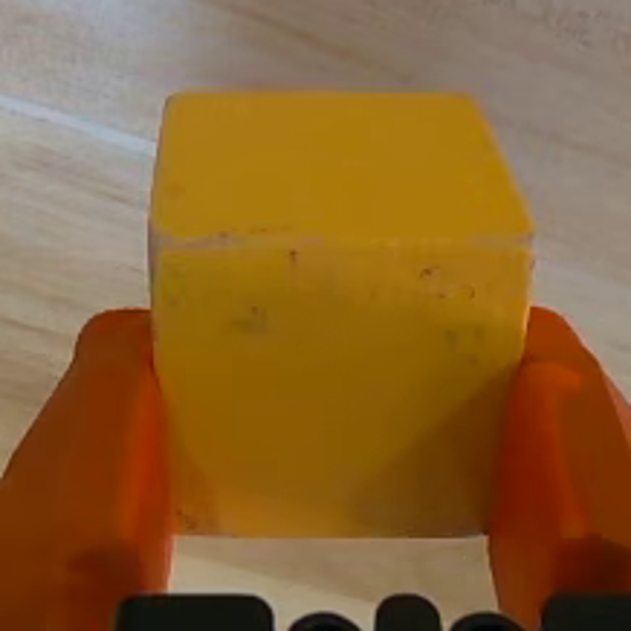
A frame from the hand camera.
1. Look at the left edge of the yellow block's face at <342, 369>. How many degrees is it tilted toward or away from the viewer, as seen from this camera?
Toward the viewer by 4°.
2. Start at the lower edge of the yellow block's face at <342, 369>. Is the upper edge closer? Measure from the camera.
Yep.
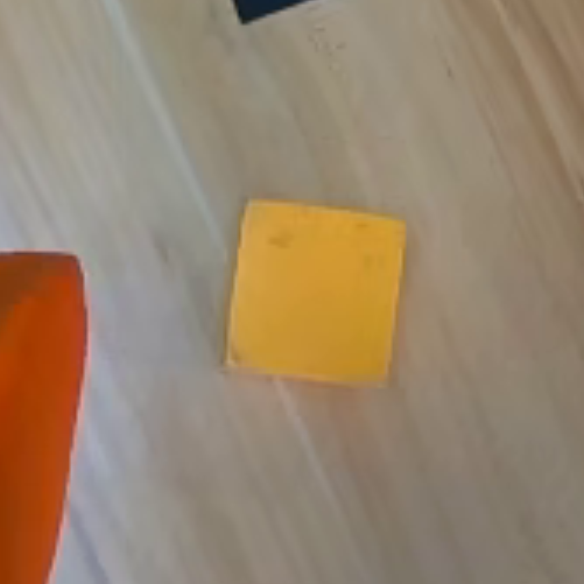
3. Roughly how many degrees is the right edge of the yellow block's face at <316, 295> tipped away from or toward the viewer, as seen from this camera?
Away from the viewer by 4°.
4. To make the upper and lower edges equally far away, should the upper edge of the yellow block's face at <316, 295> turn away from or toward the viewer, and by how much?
Turn it away from the viewer by 1°.
